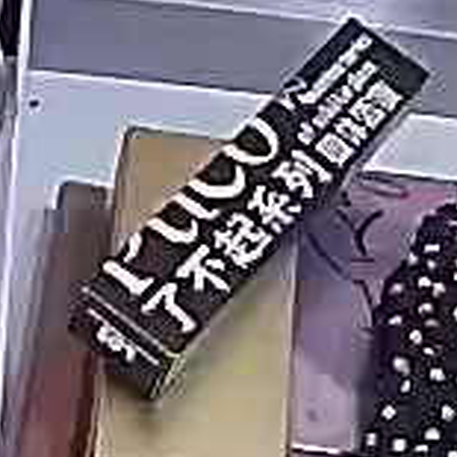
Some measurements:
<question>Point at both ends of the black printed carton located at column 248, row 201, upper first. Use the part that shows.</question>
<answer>column 397, row 44 and column 97, row 357</answer>
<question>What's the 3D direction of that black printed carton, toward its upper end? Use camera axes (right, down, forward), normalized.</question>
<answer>x=0.55, y=-0.56, z=0.62</answer>
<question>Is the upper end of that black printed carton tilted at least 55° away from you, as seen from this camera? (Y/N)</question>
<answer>N</answer>
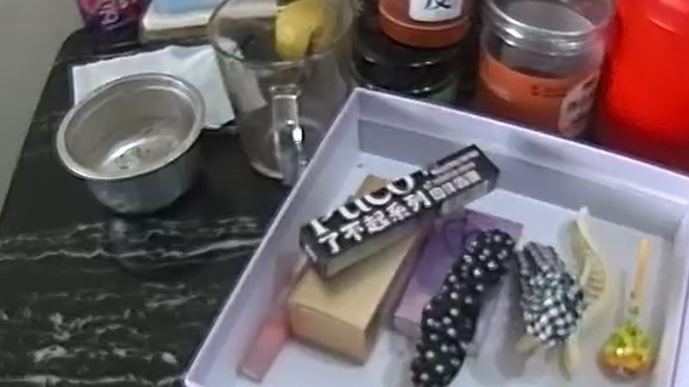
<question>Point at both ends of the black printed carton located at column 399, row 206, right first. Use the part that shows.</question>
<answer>column 493, row 159 and column 304, row 254</answer>
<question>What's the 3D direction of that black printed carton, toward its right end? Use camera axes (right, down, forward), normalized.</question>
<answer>x=0.84, y=-0.41, z=0.35</answer>
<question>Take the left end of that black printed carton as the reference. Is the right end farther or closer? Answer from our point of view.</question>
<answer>farther</answer>
